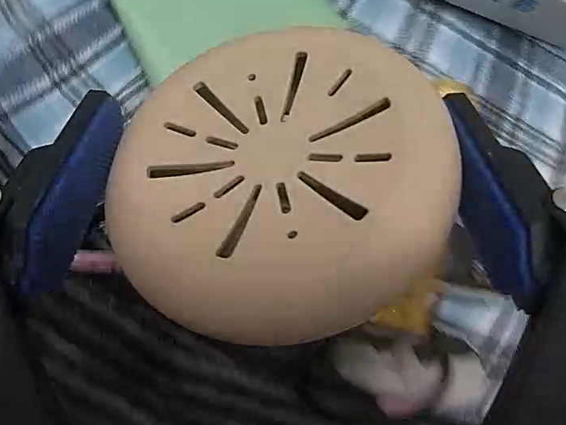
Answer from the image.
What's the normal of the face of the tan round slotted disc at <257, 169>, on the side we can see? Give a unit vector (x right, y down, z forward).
x=-0.10, y=-0.37, z=-0.92

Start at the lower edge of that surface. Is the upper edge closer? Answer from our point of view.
no

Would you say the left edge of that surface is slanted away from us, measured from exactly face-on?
yes

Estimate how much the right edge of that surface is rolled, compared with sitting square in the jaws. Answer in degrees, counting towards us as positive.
7

